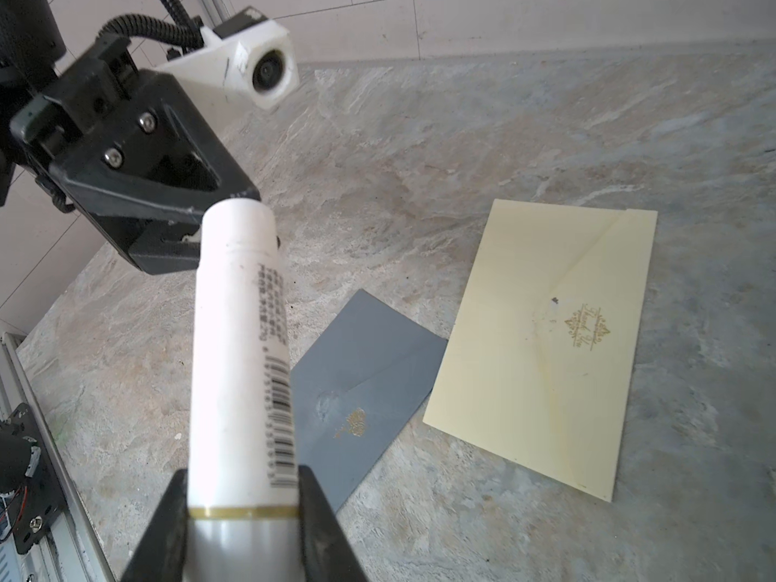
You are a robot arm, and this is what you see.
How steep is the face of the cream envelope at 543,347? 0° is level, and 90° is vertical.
1 deg
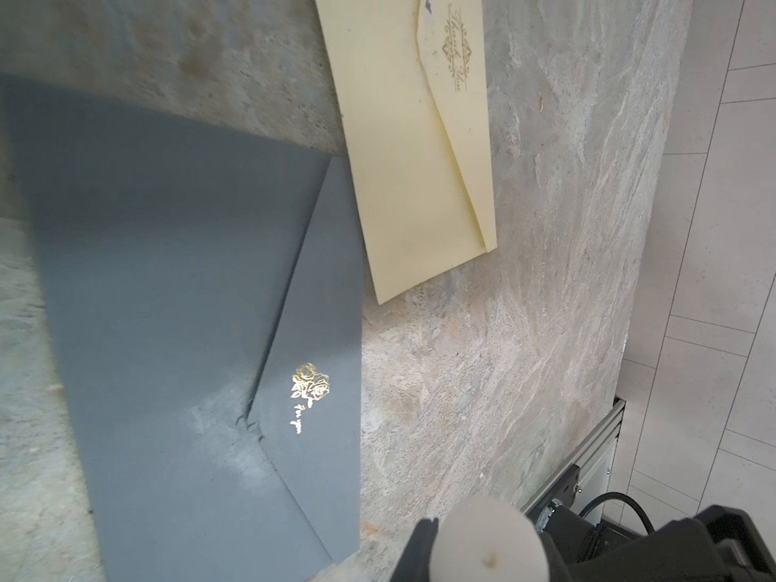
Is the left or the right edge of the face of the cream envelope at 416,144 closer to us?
left
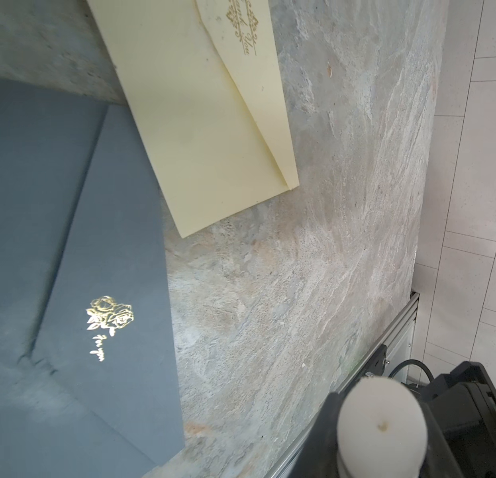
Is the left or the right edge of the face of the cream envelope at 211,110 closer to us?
left
